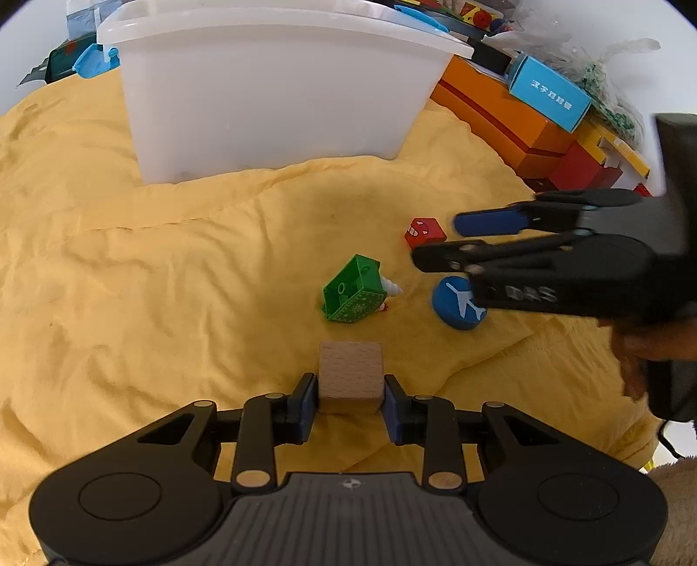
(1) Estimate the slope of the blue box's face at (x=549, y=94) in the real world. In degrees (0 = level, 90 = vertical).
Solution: 86°
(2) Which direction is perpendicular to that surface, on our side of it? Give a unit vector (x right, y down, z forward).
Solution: [-0.38, 0.66, -0.65]
